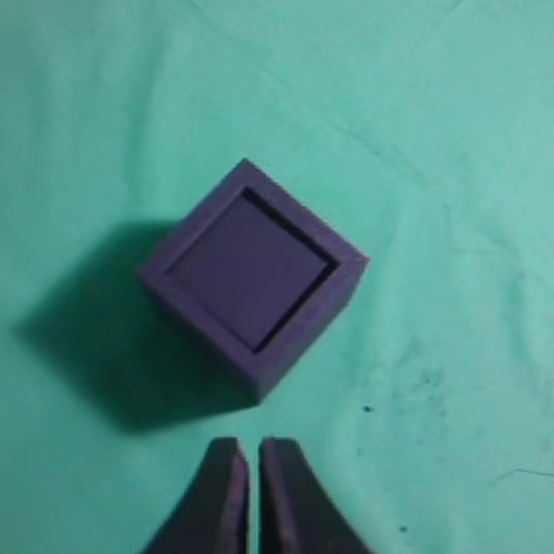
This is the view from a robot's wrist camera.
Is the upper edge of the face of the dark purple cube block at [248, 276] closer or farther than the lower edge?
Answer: Farther
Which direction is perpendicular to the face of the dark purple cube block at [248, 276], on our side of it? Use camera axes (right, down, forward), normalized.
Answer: [0.07, -0.33, -0.94]
